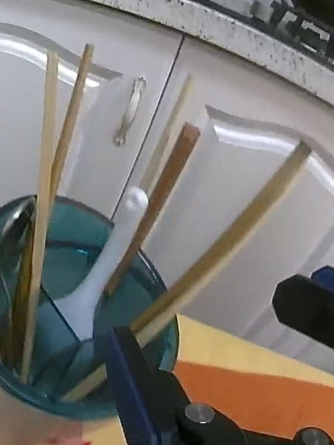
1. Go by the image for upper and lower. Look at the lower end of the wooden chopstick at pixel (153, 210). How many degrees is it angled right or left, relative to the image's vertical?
left by 27°
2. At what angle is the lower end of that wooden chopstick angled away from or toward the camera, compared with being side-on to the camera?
away by 15°
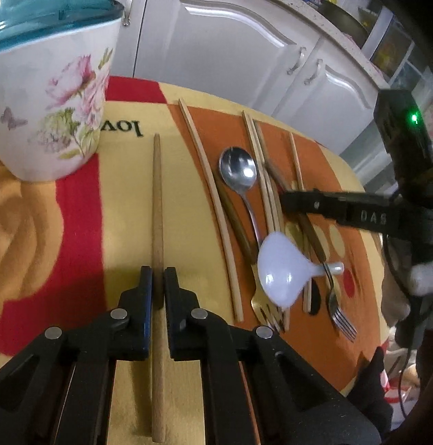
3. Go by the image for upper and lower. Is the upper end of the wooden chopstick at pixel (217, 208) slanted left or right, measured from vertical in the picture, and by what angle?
left by 15°
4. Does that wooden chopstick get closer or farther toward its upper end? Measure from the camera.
farther
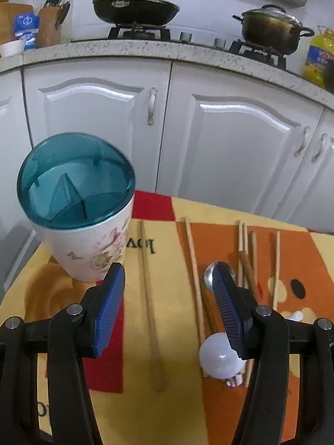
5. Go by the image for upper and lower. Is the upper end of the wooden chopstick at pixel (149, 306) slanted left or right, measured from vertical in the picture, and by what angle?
left by 6°
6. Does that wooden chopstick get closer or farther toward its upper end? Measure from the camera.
farther
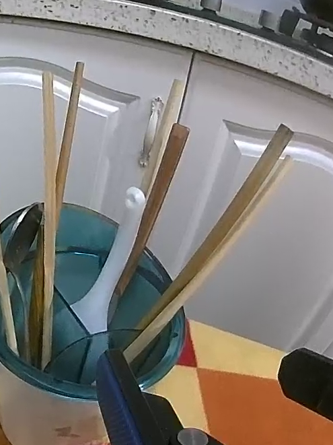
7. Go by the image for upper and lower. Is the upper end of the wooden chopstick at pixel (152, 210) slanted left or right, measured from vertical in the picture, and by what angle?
right by 20°
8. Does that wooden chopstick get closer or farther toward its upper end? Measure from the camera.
closer
